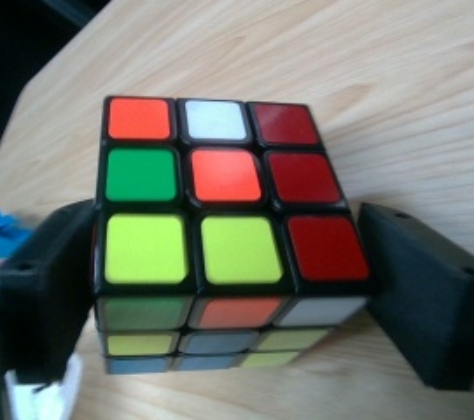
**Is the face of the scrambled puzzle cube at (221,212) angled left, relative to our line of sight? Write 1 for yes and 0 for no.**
0

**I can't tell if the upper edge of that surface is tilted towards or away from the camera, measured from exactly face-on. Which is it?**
Away.

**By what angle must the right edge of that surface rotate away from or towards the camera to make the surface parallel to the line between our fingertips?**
Turn it 4 degrees towards the camera.

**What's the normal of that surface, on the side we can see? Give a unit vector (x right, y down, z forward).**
[0.18, -0.58, -0.80]

